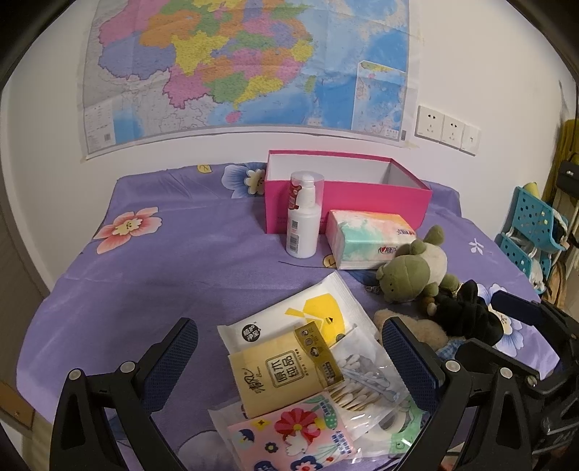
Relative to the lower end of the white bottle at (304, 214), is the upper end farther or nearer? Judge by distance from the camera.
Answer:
nearer
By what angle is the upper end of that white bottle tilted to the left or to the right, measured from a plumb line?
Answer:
1 deg right
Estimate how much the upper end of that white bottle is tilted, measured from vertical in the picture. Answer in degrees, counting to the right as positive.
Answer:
6
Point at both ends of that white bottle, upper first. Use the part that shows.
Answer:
(308, 171) and (300, 258)
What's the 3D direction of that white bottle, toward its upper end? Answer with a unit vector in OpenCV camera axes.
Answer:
(0.06, -0.88, -0.48)
